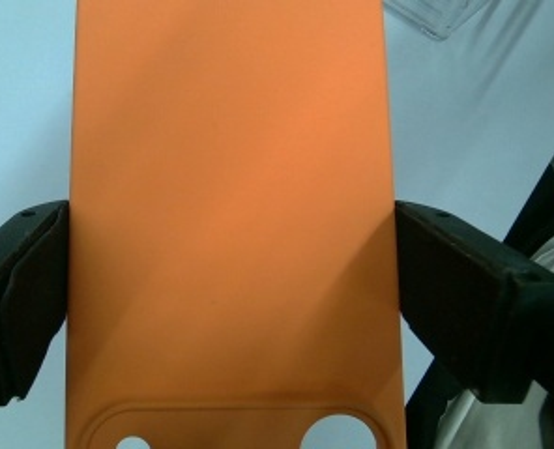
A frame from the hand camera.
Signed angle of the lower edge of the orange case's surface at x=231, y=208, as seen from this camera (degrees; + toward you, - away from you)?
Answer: 7
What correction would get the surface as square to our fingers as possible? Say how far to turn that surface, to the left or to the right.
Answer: Turn it 2 degrees to the left.
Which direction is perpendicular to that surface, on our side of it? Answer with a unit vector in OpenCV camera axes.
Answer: [0.20, -0.08, -0.98]
